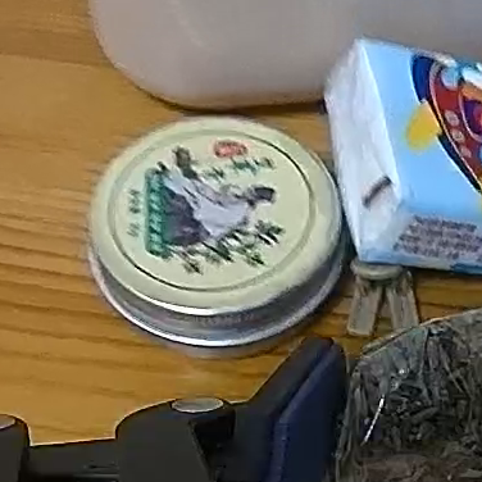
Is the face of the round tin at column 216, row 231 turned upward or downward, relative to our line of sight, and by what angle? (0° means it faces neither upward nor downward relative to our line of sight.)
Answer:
Upward by 36 degrees.
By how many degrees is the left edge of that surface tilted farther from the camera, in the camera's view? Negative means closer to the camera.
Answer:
4
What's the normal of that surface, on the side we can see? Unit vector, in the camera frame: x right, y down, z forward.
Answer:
x=-0.04, y=-0.58, z=-0.81
